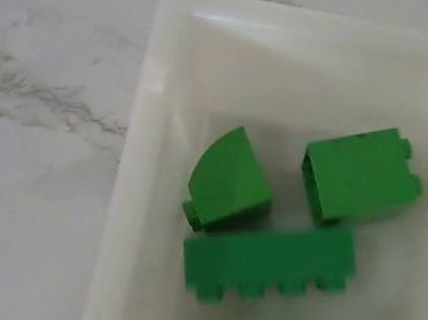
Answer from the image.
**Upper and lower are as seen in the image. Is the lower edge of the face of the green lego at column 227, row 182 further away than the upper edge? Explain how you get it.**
Normal (right, down, forward): x=-0.09, y=-0.29, z=-0.95
Result: No

